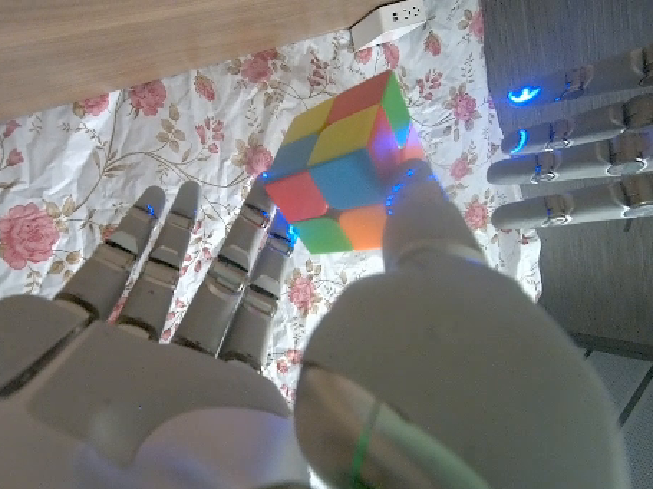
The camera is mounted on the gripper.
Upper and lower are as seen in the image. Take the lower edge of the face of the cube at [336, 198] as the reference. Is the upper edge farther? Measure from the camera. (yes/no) no
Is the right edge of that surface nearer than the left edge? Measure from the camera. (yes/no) yes
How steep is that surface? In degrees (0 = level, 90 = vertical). 63°
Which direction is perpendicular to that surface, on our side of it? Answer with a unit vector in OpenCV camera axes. [-0.23, 0.74, -0.64]
